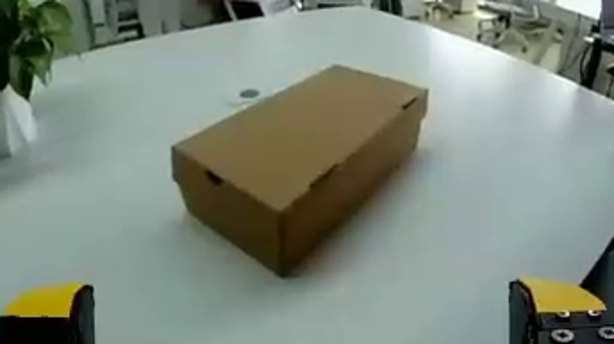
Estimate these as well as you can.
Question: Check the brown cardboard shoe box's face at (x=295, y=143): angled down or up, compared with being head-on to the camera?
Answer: up

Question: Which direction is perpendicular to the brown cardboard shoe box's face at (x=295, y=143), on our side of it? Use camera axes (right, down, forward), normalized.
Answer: x=-0.02, y=-0.80, z=-0.60

